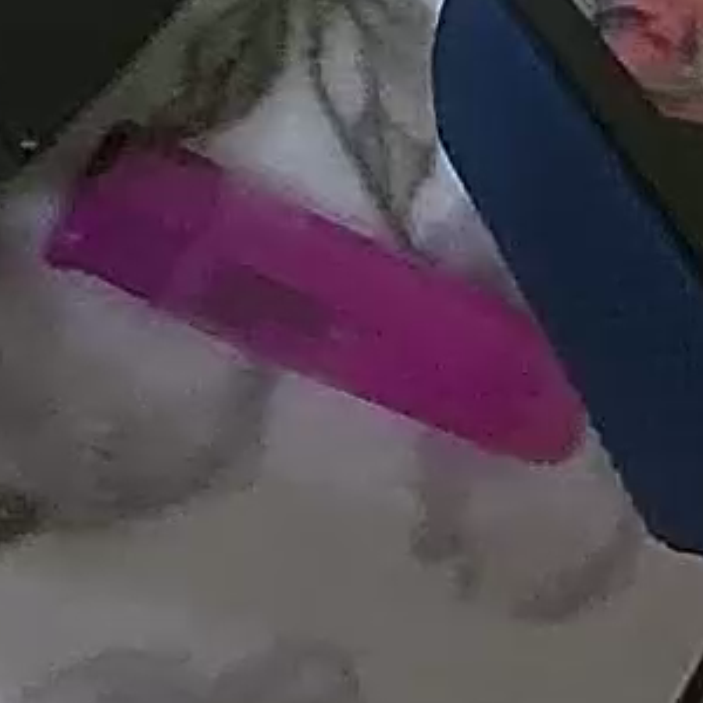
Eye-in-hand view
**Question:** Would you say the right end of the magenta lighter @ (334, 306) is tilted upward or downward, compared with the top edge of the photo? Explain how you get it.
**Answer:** Ends: right (594, 420); left (77, 178)
Result: Down

